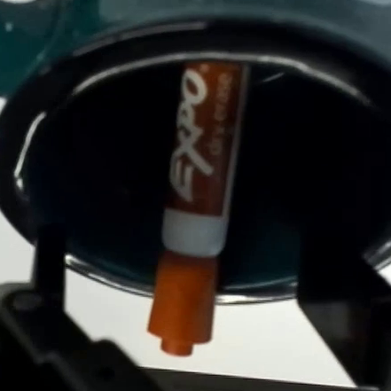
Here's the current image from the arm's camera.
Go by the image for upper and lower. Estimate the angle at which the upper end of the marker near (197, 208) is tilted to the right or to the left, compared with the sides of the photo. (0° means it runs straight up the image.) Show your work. Ends: upper (216, 60); lower (177, 356)
Result: Right by 7 deg.
